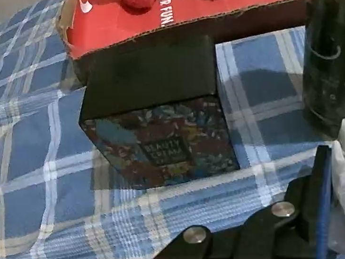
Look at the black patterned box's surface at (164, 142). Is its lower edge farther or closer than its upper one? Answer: Farther.
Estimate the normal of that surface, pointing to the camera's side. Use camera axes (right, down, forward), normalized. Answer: x=0.00, y=0.79, z=-0.62
